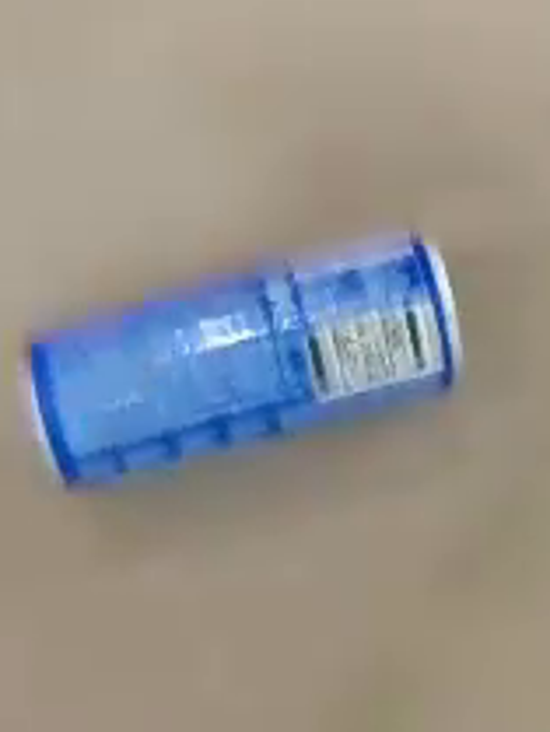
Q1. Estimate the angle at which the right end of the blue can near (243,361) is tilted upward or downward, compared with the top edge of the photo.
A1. up by 16°

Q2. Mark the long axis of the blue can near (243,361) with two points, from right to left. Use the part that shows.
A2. (454,306) and (34,423)

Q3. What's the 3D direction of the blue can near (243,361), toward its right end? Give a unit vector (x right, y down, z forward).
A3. [0.97, -0.25, 0.01]

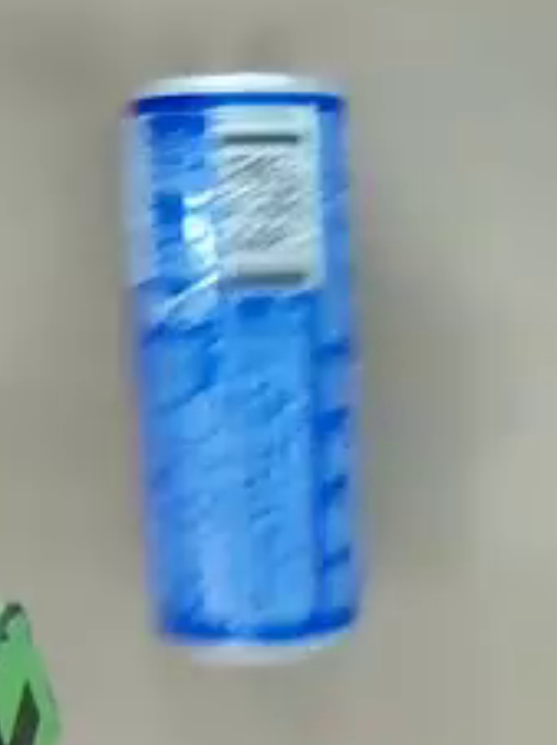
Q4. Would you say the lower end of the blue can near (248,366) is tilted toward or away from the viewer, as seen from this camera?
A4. away

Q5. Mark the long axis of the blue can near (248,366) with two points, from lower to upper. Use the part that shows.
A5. (270,657) and (228,75)

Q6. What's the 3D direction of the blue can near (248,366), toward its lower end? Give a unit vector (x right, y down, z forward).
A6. [0.07, 0.98, 0.18]

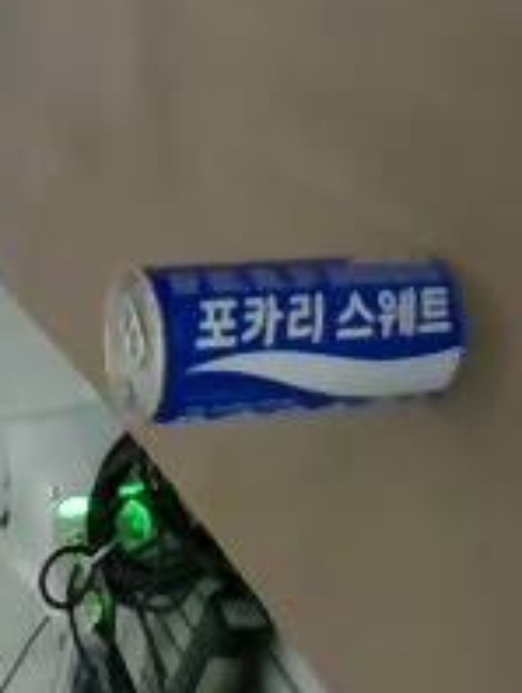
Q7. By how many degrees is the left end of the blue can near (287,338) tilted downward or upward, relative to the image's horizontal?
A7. down by 4°

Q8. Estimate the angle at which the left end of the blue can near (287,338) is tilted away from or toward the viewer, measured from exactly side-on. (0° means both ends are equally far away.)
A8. toward by 29°

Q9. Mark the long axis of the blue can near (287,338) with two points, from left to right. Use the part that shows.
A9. (108,350) and (464,326)

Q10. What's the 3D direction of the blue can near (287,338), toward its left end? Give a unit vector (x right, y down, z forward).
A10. [-0.89, 0.06, -0.45]

